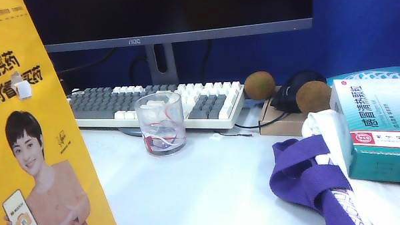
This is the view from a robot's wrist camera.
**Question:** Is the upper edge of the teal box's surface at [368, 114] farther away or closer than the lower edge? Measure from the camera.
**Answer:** Farther away.

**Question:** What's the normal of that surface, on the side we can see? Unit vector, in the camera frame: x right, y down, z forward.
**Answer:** x=-0.17, y=-0.85, z=-0.50

